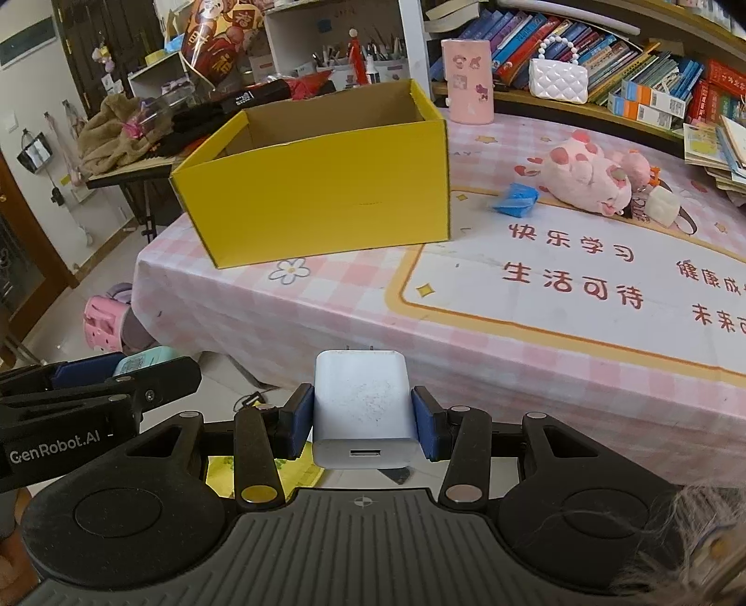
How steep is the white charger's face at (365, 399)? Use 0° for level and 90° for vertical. 9 degrees
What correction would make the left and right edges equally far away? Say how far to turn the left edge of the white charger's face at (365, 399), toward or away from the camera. Turn it 1 degree away from the camera
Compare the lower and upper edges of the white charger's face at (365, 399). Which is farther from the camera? The upper edge
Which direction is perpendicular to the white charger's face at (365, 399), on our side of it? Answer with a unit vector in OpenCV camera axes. [0.03, -0.73, -0.69]
